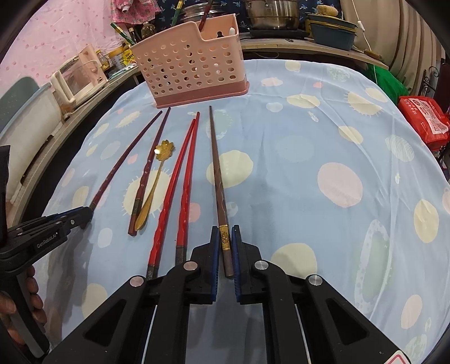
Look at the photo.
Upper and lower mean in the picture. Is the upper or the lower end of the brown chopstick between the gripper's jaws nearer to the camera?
lower
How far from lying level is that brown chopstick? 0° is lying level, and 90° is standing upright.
2°
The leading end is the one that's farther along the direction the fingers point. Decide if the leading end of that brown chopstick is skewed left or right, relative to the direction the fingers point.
left
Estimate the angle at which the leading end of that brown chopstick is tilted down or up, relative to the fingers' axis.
37° up
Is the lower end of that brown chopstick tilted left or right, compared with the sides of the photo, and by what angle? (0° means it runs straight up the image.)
7° right
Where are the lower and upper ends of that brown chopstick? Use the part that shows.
[230, 278] and [210, 105]
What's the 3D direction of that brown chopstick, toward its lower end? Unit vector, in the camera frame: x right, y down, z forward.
x=0.11, y=0.75, z=-0.65
